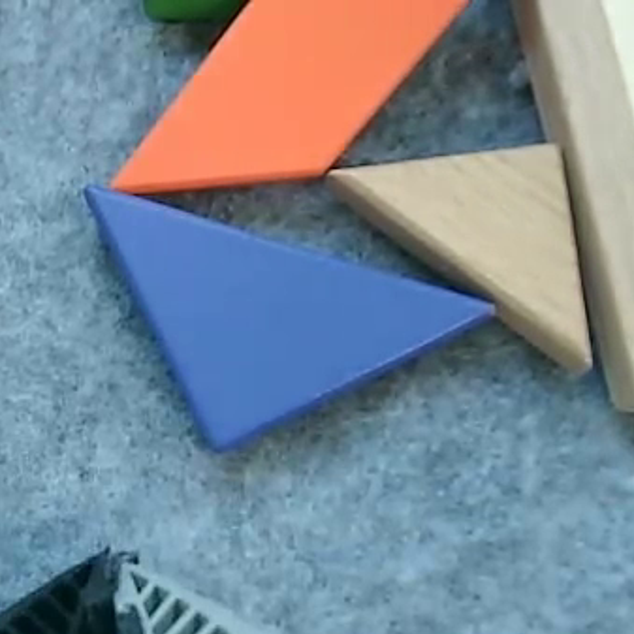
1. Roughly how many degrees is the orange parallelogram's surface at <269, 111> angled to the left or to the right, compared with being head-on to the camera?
1 deg right.
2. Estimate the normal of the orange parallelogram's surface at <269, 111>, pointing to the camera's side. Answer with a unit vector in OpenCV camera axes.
[0.08, 0.03, -1.00]
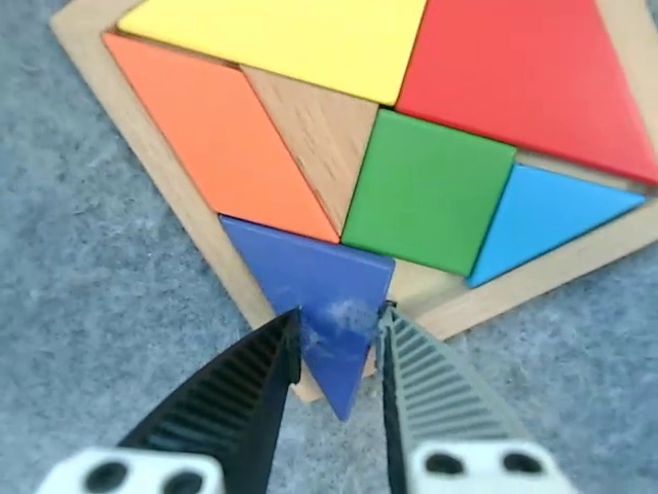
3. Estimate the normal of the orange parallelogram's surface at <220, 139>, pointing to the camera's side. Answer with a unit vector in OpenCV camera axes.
[-0.05, 0.30, -0.95]
